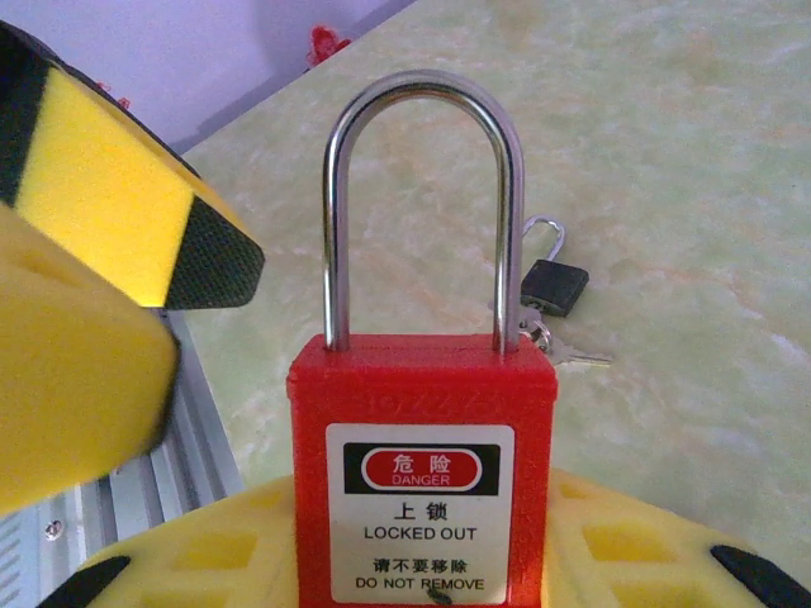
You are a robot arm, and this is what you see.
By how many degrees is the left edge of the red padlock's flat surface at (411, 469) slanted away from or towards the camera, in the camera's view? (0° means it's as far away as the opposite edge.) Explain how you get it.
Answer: Normal (right, down, forward): x=-0.04, y=0.16, z=-0.99
Result: 2 degrees away
